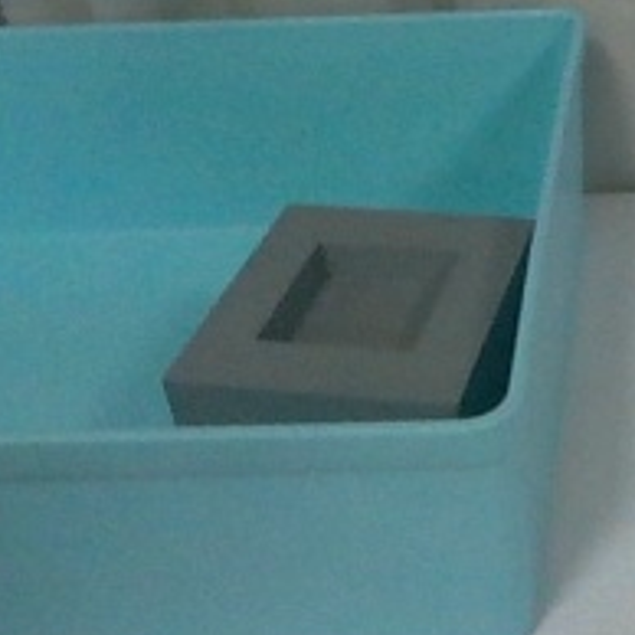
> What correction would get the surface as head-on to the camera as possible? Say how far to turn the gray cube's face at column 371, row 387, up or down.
turn it down by 48 degrees
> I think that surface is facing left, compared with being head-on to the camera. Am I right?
yes
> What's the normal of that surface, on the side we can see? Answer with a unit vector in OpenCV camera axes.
(-0.17, -0.77, -0.61)
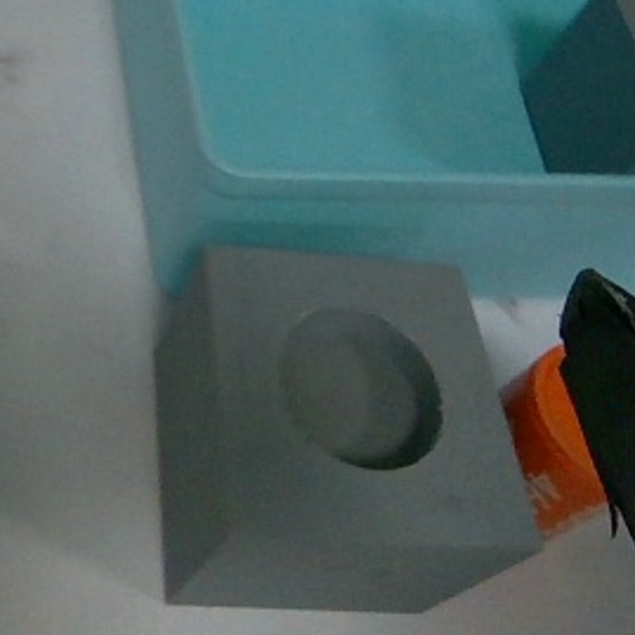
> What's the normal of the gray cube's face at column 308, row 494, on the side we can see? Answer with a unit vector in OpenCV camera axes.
(0.35, -0.45, -0.82)
